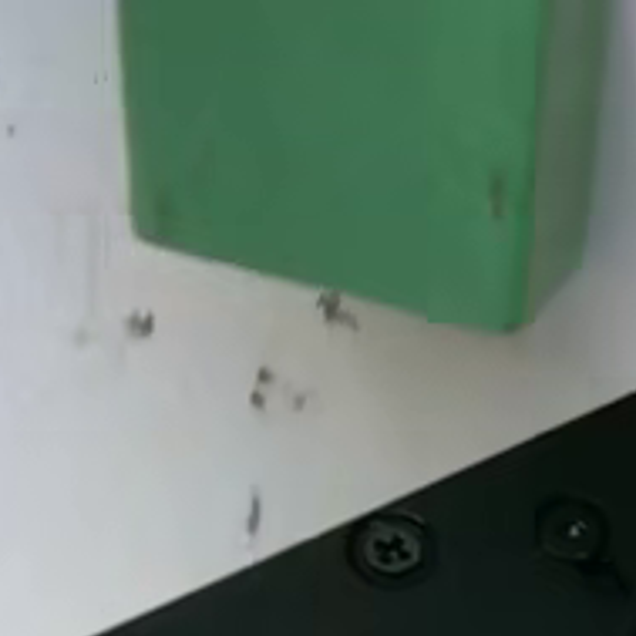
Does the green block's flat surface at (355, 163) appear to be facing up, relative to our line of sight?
nope
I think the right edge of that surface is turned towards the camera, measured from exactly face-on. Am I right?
yep
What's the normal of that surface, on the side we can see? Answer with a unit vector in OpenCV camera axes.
(-0.29, 0.29, -0.91)
